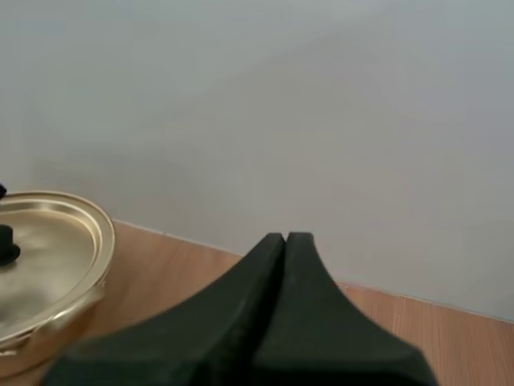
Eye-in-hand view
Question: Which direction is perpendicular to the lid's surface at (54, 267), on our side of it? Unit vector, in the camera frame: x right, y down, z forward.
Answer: [0.14, -0.77, -0.62]

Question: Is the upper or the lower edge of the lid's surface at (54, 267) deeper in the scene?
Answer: upper

